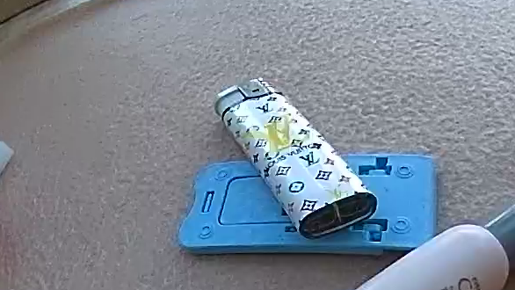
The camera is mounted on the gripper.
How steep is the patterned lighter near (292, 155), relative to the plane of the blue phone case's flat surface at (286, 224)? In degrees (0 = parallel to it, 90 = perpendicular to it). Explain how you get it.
Ends: upper (233, 83); lower (346, 232)
Axis, lower to upper (right, down, forward): [-0.31, -0.49, 0.81]
Other normal: [-0.35, -0.68, -0.64]
Result: 4 degrees
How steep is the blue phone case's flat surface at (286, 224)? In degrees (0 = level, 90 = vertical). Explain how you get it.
Normal (right, down, forward): [-0.35, -0.68, -0.64]
Up: [-0.30, -0.68, -0.67]
Result: 4 degrees
